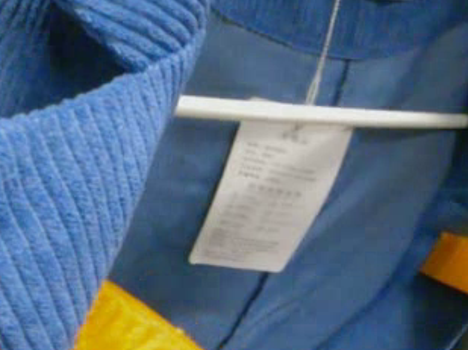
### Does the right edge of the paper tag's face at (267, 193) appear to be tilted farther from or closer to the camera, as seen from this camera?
farther

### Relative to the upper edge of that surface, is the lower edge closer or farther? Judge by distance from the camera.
farther

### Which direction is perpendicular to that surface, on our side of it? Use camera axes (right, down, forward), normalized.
(0.21, 0.43, -0.88)

